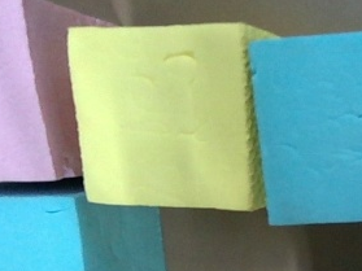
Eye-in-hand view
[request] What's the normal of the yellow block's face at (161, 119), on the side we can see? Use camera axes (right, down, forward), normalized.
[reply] (-0.53, 0.06, -0.85)
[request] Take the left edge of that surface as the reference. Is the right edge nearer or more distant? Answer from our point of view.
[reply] Nearer.
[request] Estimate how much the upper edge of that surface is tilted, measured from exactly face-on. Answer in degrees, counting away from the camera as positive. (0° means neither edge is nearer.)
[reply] -3
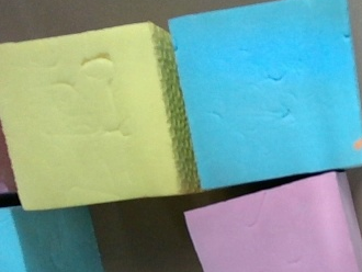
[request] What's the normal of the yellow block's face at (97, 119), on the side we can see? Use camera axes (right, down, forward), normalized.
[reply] (-0.39, -0.05, -0.92)
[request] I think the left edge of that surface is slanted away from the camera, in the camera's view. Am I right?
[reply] Yes.
